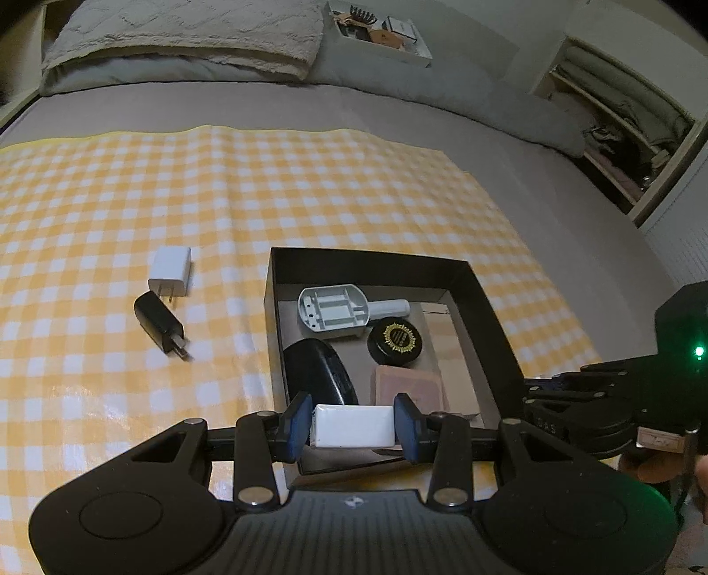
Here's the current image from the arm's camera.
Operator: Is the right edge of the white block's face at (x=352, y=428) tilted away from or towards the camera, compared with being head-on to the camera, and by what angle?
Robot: away from the camera by 4°
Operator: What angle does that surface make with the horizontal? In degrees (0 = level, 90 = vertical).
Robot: 21°
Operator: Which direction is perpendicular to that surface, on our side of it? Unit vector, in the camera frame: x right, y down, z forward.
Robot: [0.08, -0.38, -0.92]
